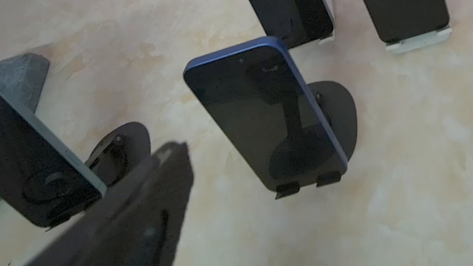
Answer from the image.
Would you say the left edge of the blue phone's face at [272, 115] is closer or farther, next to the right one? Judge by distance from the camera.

Farther

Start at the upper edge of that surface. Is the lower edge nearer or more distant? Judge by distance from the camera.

More distant

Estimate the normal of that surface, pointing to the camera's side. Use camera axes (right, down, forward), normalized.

(-0.17, 0.79, -0.58)

